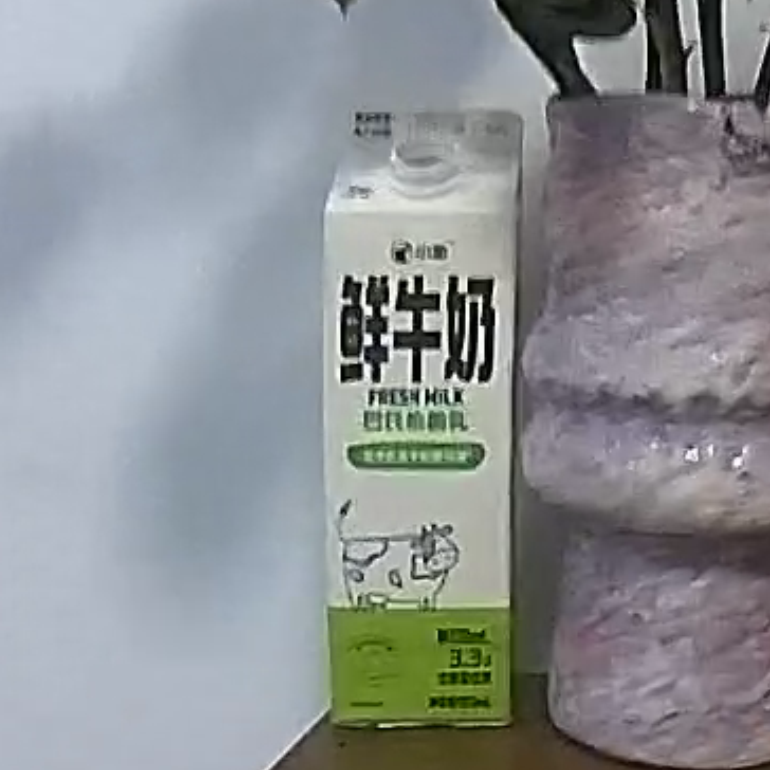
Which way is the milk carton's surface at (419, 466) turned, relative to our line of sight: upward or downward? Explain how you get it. Normal (right, down, forward): (-0.13, 0.15, -0.98)
Result: Down
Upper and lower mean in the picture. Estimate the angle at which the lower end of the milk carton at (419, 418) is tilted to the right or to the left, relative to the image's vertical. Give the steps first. Ends: lower (419, 726); upper (434, 111)
Result: 1° left
